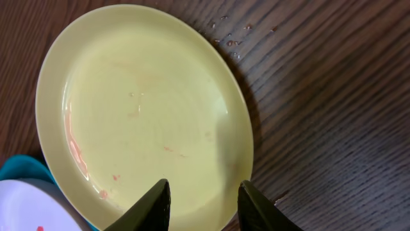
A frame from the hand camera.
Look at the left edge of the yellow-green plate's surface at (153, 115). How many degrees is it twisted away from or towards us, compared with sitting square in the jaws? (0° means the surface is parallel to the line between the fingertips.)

away by 18°

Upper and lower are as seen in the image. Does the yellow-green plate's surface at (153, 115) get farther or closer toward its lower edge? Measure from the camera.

farther

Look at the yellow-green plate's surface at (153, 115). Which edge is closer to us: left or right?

right

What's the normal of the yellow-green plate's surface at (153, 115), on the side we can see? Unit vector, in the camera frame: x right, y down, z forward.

[-0.31, 0.18, -0.93]

